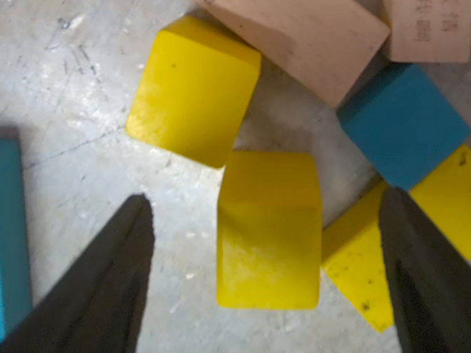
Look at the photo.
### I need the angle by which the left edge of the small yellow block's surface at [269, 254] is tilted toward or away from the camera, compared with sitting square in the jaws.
toward by 3°

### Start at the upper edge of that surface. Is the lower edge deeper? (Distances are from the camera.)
yes

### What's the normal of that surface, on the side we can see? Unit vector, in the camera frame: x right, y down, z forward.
x=-0.02, y=0.48, z=-0.87

